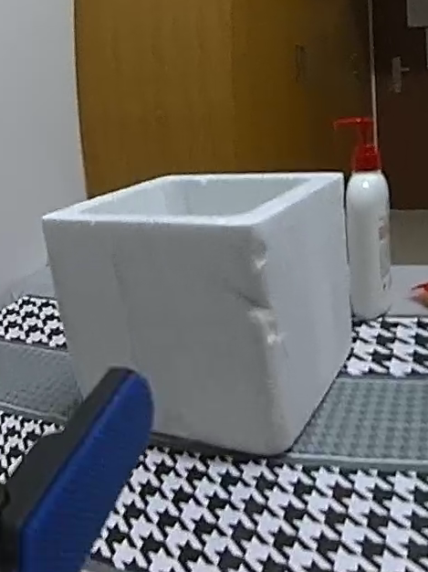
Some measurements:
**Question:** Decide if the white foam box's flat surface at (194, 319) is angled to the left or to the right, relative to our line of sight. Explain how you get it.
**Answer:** Normal (right, down, forward): (-0.47, 0.34, -0.82)
Result: To the left

